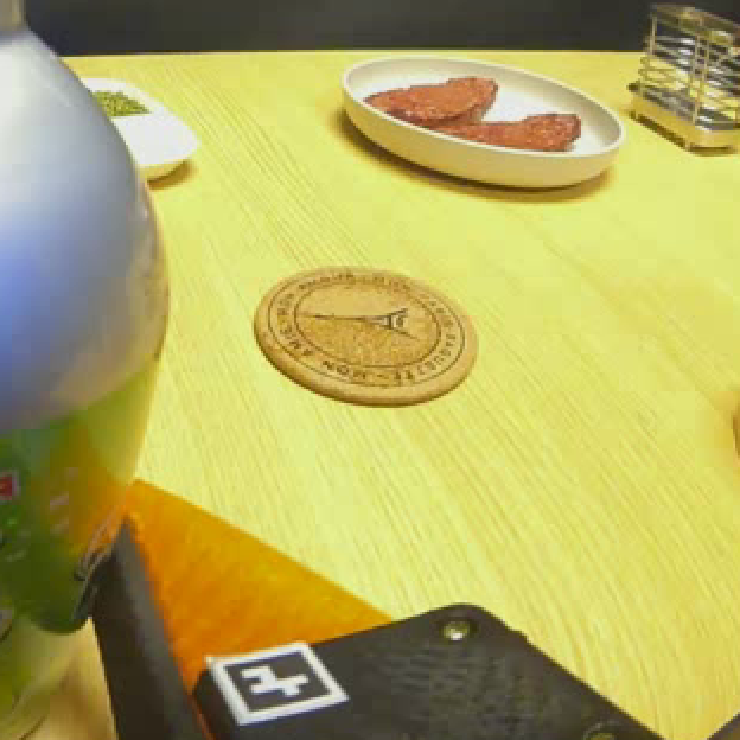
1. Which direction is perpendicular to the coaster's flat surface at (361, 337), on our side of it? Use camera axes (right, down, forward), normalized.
[0.21, -0.76, -0.61]
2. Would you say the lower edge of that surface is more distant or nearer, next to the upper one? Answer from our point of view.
Nearer.
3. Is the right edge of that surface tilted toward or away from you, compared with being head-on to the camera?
Away.
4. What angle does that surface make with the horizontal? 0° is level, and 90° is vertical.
5°.
